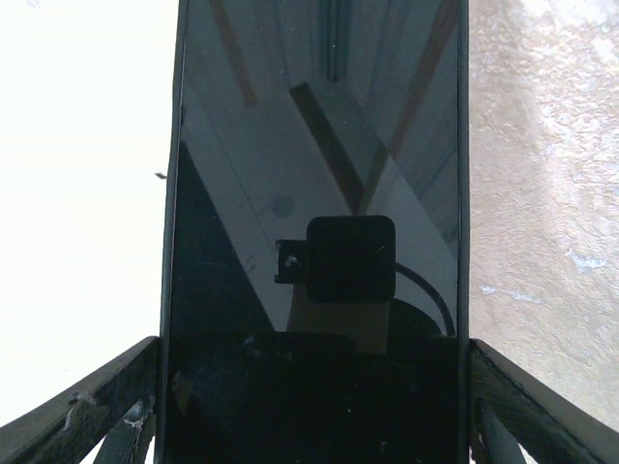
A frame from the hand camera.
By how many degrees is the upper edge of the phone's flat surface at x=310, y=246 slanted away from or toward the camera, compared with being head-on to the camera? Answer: 2° away from the camera
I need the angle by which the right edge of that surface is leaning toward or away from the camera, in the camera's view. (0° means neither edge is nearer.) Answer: 4° toward the camera
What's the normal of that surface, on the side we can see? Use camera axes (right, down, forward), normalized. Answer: [-0.07, -0.07, -0.99]
